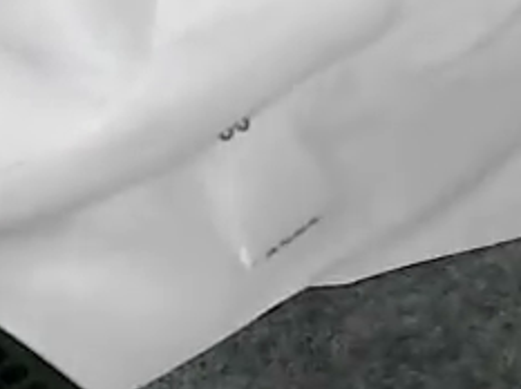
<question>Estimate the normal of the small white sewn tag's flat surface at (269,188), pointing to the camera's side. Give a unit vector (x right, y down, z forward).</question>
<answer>(0.38, 0.44, -0.81)</answer>
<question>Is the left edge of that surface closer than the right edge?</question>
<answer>Yes.</answer>
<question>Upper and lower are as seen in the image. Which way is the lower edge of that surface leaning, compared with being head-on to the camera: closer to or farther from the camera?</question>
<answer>Farther from the camera.</answer>
